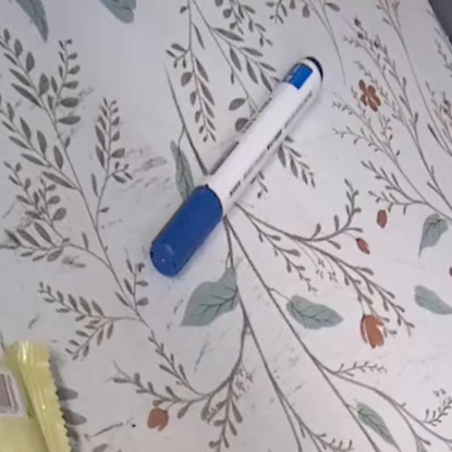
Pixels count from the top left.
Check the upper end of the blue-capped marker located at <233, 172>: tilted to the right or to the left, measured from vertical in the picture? right
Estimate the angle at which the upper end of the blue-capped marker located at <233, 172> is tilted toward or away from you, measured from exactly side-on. 49° away
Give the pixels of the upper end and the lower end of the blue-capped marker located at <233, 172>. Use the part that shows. <319, 64> and <156, 268>
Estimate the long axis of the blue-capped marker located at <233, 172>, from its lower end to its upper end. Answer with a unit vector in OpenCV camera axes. x=0.48, y=-0.52, z=0.71
